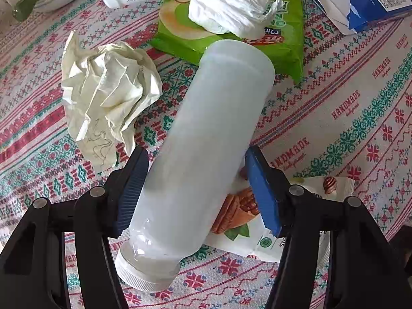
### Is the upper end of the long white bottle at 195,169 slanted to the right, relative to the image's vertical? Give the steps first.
Ends: upper 247,44; lower 137,289
Result: Yes

